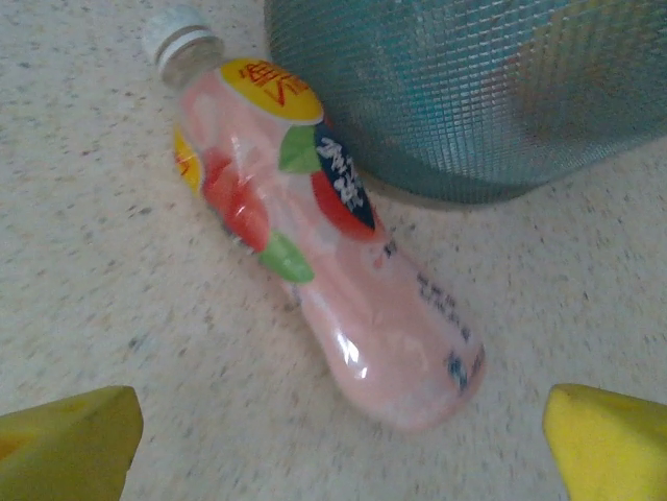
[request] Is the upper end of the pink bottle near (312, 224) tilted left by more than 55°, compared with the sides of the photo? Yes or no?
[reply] no
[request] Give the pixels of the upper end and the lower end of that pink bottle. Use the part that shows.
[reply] (166, 9) and (444, 417)
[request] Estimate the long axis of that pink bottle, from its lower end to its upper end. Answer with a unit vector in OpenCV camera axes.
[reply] x=-0.56, y=-0.83, z=-0.02
